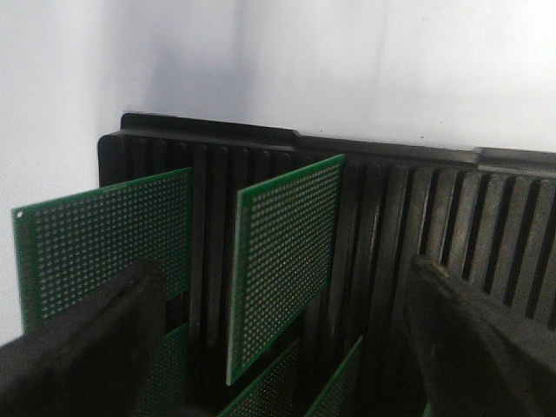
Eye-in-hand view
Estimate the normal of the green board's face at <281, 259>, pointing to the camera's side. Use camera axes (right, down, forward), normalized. (0.88, 0.20, -0.43)
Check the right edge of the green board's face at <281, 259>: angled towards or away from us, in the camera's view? away
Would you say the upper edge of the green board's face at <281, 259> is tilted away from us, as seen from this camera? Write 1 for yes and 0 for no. 0
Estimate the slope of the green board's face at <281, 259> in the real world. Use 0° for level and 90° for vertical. 72 degrees
